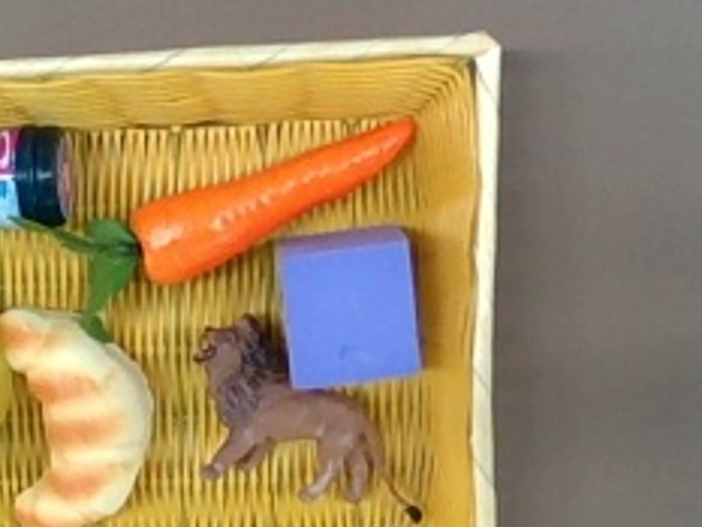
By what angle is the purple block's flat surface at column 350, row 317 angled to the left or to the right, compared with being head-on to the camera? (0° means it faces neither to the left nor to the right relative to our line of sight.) 0 degrees
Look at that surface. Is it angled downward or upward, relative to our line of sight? Downward
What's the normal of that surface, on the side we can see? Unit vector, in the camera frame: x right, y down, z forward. [0.00, 0.16, -0.99]
